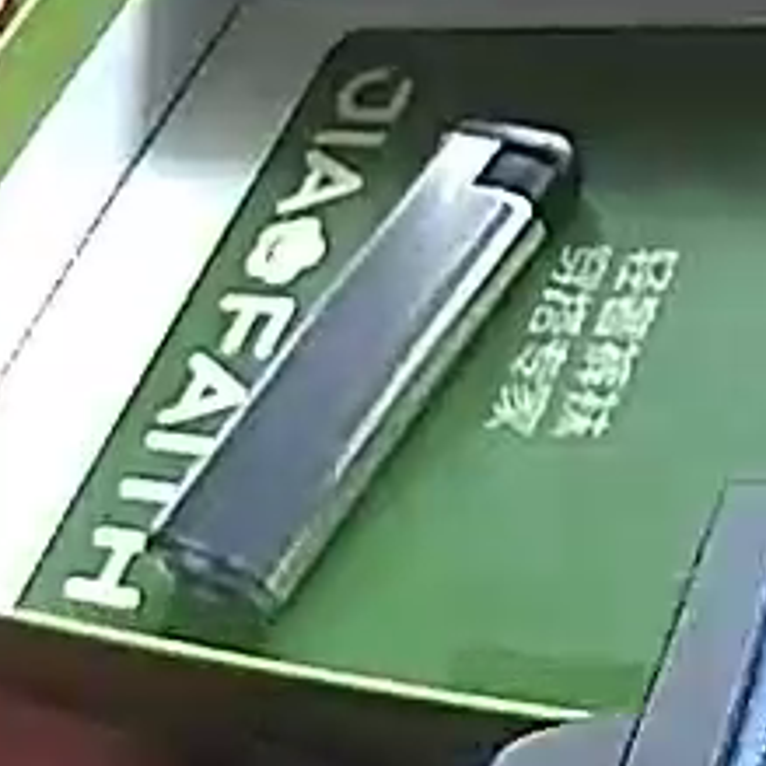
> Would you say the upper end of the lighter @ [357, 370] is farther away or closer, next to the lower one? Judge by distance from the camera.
farther away
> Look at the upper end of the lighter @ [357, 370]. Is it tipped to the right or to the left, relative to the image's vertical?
to the right
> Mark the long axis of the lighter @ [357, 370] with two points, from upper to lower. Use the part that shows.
[538, 114] and [181, 628]
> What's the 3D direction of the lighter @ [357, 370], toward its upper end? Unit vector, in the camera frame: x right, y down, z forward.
x=0.53, y=-0.76, z=0.38
